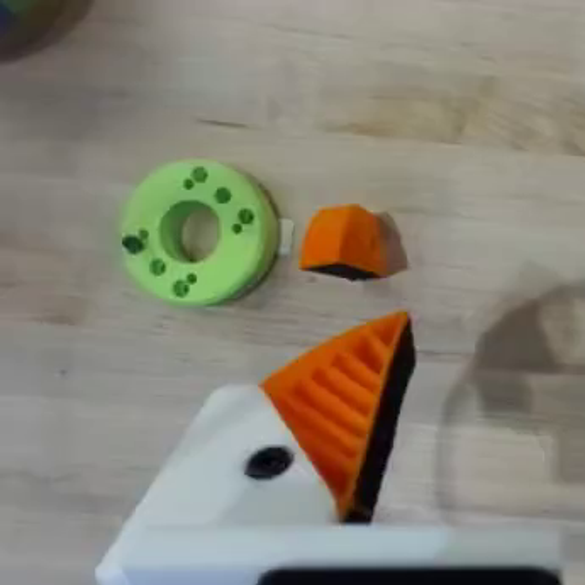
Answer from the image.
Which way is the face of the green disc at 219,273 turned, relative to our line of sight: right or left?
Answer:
left
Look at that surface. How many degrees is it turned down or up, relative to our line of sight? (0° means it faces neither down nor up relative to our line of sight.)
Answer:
6° up
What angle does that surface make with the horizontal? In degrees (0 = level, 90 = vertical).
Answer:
1°
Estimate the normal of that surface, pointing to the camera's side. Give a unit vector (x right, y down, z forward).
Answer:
x=-0.40, y=-0.06, z=-0.92
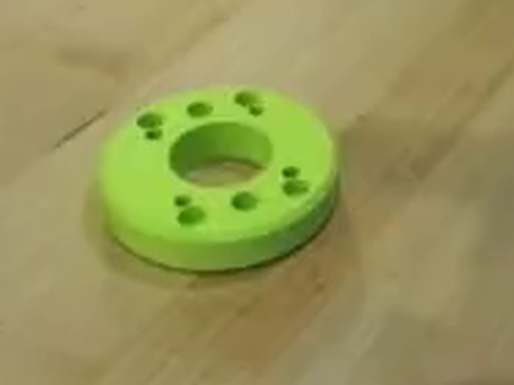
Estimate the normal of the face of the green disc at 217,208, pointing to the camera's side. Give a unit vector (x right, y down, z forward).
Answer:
x=-0.06, y=-0.72, z=-0.70
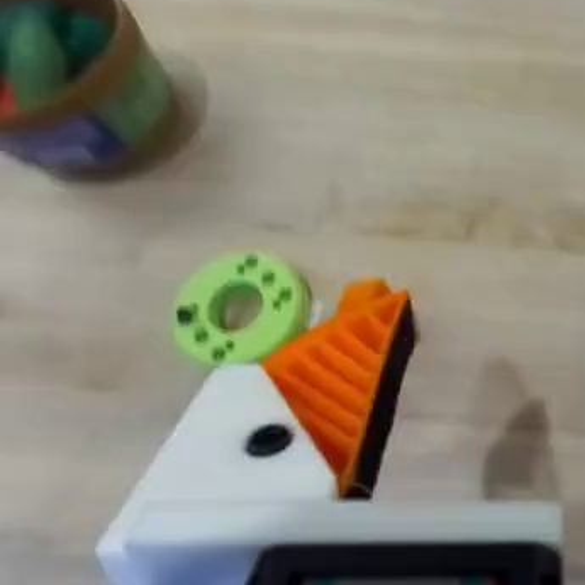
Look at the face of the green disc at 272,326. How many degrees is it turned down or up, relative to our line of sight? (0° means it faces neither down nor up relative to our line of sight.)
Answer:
20° up
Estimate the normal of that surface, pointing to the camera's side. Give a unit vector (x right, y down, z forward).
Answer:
x=-0.35, y=-0.36, z=-0.87
